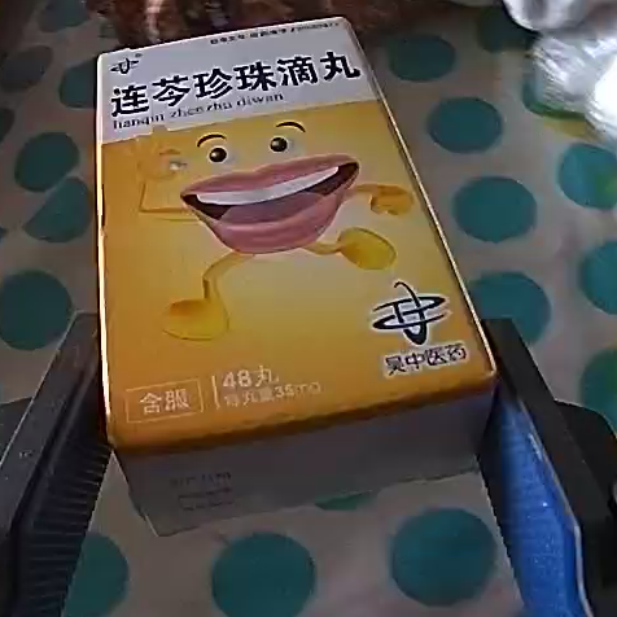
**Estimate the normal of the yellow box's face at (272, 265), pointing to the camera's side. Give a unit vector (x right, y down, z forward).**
[-0.05, -0.50, -0.87]

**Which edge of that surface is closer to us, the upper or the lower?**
The lower edge.

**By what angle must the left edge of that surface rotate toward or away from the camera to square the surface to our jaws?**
Turn it 4 degrees toward the camera.

